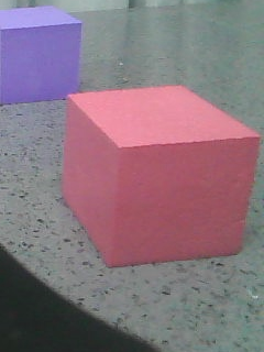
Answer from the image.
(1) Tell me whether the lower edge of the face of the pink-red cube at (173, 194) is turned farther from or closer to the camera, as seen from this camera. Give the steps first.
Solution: Normal (right, down, forward): [0.39, 0.48, -0.78]
Result: farther
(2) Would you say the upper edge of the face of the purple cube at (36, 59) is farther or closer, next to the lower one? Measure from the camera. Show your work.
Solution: Normal (right, down, forward): [0.44, 0.49, -0.75]
Result: closer
